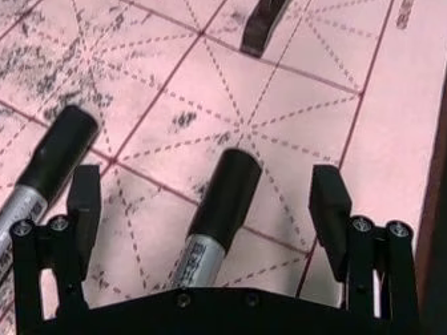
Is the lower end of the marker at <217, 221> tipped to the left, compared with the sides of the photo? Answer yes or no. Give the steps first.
Ends: lower <187, 295>; upper <245, 152>
Result: Yes.

